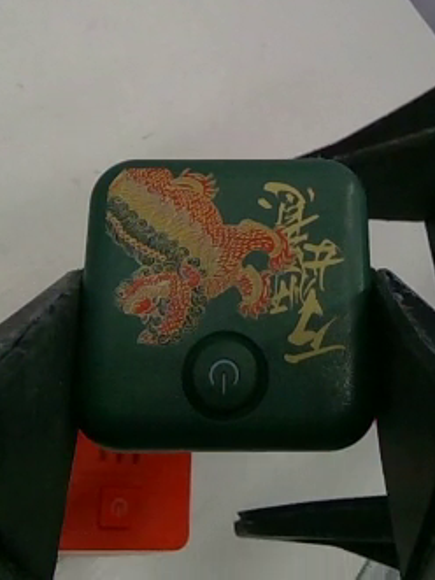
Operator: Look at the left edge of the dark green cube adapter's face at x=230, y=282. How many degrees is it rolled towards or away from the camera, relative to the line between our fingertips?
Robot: 0 degrees
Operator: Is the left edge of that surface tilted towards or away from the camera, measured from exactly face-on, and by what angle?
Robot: Away from the camera by 2 degrees
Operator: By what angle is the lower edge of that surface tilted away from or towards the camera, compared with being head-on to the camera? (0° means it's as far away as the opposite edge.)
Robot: Towards the camera by 8 degrees
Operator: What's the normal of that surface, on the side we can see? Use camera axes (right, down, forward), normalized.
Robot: [-0.06, -0.13, -0.99]
